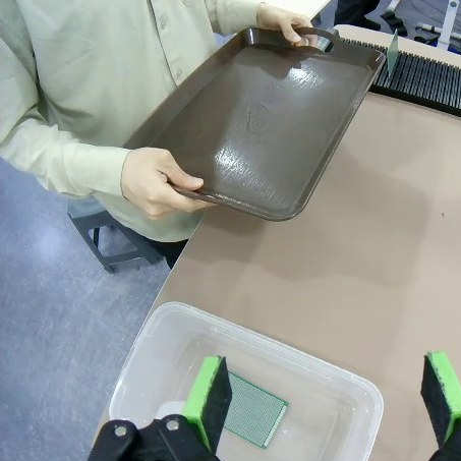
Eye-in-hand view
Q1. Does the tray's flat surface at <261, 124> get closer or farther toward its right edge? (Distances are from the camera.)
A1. Closer.

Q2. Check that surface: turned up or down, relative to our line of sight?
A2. Up.

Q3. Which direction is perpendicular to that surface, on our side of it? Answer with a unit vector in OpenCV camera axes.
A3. x=-0.21, y=-0.52, z=-0.83

